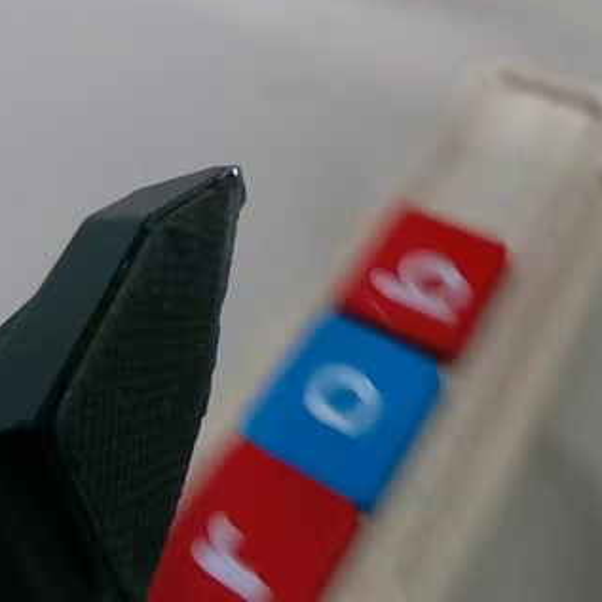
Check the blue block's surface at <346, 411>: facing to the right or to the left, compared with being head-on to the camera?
To the left.
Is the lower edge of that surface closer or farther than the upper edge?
Closer.
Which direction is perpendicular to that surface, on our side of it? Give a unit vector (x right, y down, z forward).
[-0.17, -0.60, -0.78]
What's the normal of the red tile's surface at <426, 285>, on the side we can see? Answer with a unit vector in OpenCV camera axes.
[-0.18, -0.56, -0.81]
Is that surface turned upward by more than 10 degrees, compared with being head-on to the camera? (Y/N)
Y
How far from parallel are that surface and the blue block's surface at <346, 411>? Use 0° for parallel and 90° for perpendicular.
3 degrees.
